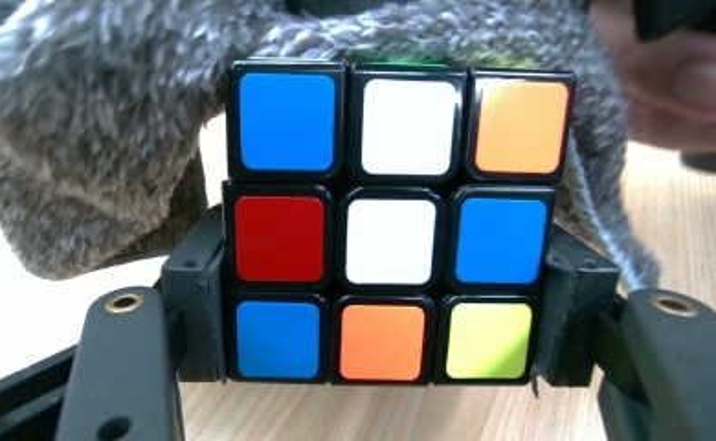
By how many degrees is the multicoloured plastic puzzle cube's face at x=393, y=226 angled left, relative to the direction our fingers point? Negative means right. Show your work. Normal (right, down, forward): x=0.06, y=0.22, z=-0.97
Fingers: x=-0.08, y=-0.30, z=0.95
Result: 1
